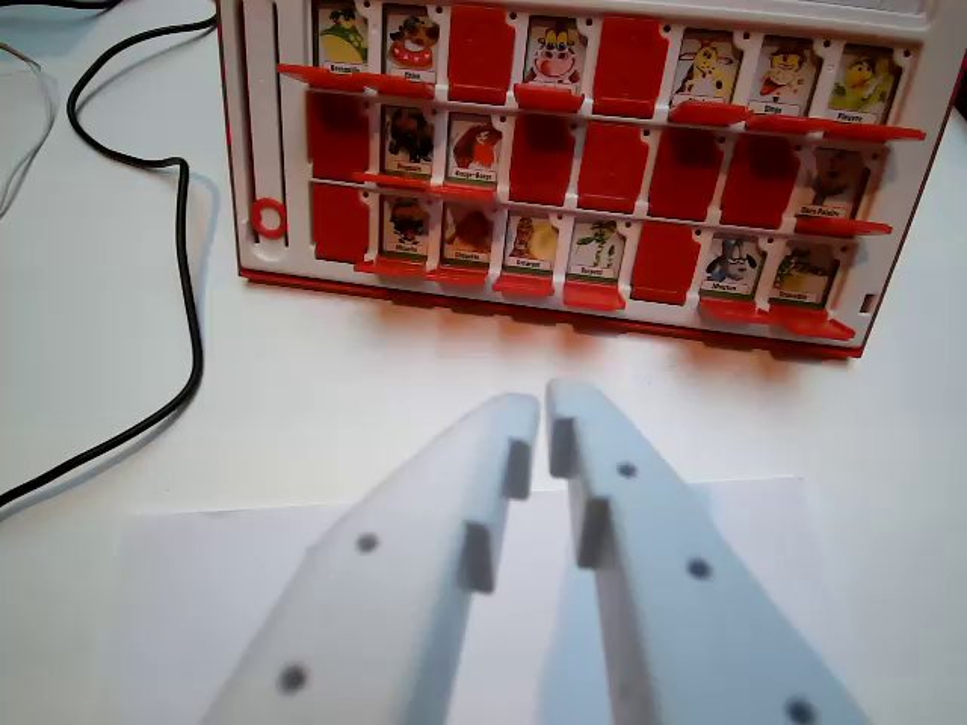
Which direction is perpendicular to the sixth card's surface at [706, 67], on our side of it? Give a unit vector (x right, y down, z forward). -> [-0.13, 0.54, -0.83]
